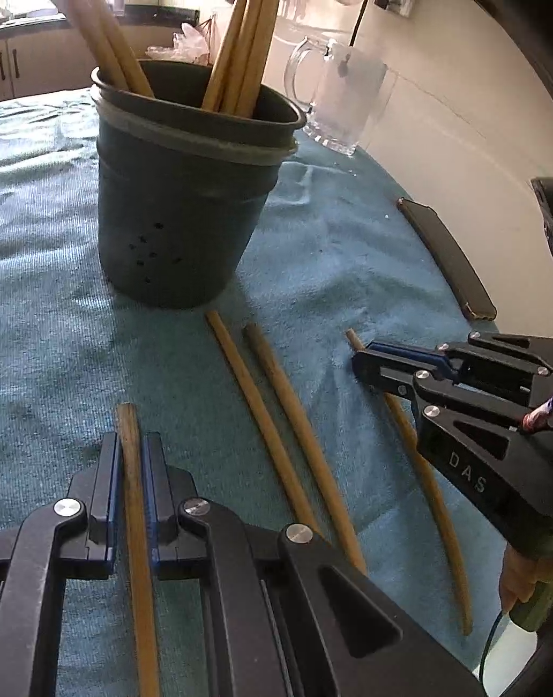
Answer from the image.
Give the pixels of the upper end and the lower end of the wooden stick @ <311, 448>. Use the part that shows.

<247, 324> and <359, 576>

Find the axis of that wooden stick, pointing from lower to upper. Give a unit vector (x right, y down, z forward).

[-0.49, -0.83, 0.29]

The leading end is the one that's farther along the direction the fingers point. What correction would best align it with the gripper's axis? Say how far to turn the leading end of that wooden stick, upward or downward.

Turn it 46° down.

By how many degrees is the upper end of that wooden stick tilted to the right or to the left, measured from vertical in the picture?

24° left.

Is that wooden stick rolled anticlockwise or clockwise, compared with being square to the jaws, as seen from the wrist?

Anticlockwise.

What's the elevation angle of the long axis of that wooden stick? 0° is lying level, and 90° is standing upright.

2°.

